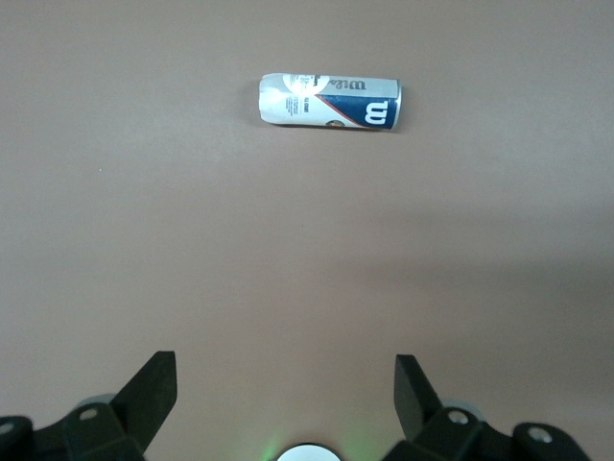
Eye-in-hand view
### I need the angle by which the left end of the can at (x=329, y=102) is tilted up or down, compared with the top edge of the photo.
3° up.

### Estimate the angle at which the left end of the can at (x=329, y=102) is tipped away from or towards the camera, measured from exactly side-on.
1° away from the camera.

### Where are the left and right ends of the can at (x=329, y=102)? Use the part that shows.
(x=259, y=98) and (x=400, y=105)

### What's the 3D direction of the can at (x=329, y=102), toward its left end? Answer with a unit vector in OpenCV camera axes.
(-1.00, -0.07, 0.06)

